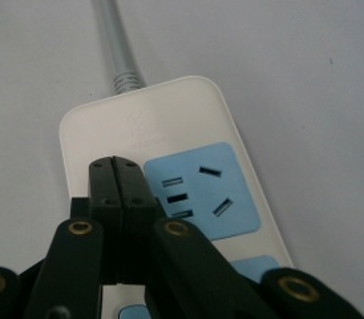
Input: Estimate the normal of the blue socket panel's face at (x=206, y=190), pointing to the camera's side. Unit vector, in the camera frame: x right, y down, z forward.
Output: [0.10, -0.31, -0.94]
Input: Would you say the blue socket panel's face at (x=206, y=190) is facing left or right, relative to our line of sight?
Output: Right.
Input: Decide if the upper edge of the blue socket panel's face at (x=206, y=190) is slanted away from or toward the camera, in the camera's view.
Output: Away.
